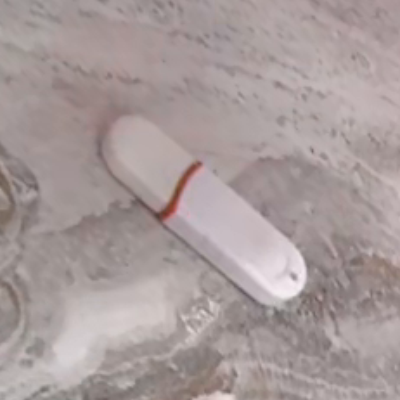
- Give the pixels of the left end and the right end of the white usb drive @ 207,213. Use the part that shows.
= 109,127 and 298,293
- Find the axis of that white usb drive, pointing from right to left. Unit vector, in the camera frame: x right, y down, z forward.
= [-0.75, -0.64, -0.13]
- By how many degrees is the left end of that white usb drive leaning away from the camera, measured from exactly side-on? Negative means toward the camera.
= -8
